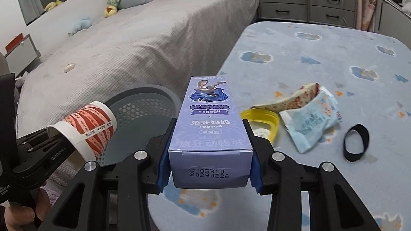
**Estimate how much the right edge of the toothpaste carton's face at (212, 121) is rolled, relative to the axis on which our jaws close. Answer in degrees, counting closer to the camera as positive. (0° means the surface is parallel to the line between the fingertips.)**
1

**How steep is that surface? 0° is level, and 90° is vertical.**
21°

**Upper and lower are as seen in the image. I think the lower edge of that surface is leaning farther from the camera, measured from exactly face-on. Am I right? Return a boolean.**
False

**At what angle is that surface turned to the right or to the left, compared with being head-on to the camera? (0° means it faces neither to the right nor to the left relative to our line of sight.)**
1° to the left

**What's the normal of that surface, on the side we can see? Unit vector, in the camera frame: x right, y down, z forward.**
x=-0.02, y=-0.86, z=-0.52

